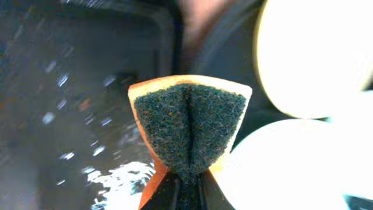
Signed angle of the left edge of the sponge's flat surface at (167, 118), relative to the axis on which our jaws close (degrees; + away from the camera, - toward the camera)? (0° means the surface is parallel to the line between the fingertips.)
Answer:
-3
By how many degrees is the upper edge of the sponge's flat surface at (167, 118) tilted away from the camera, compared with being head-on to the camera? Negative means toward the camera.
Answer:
-4
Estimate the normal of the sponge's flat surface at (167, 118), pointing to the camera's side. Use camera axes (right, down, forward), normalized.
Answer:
(0.05, 0.01, -1.00)
